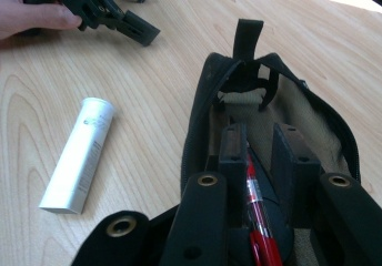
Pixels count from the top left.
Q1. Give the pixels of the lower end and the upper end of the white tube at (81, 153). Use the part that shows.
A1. (58, 212) and (101, 100)

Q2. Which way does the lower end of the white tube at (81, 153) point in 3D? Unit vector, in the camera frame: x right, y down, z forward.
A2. (-0.13, 0.88, -0.47)

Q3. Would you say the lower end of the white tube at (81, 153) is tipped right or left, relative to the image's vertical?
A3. left

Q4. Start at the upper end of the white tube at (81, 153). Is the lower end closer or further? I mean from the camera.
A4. closer

